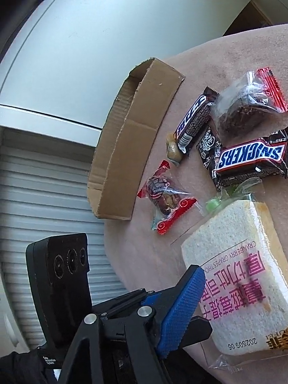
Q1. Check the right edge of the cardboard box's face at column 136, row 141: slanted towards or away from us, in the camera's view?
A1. away

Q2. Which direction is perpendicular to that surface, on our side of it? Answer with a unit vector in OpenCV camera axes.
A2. (0.45, 0.29, -0.84)

